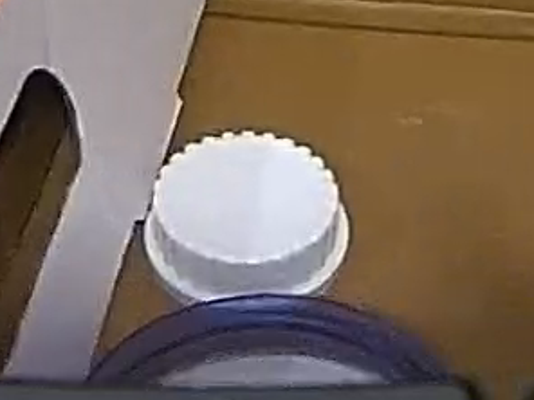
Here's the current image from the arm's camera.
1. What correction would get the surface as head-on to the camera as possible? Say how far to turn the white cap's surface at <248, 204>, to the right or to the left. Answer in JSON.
{"turn": "right", "degrees": 1}
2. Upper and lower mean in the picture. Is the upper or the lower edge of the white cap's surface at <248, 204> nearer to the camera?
the lower edge
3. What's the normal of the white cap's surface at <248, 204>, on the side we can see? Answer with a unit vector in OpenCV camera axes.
x=-0.01, y=-0.65, z=-0.76
